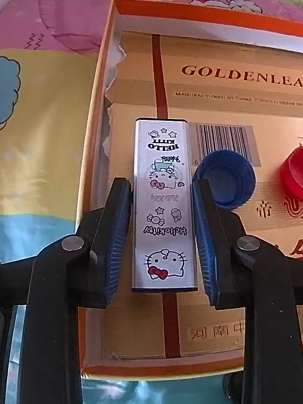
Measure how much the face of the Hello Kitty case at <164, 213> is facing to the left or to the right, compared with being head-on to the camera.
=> 4° to the right
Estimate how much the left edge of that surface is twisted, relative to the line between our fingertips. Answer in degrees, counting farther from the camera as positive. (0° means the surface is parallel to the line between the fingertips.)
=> -3
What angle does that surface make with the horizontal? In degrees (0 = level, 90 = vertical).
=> 7°
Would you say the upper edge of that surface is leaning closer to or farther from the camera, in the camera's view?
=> farther from the camera
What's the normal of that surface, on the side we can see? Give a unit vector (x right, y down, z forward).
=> (0.03, -0.31, -0.95)
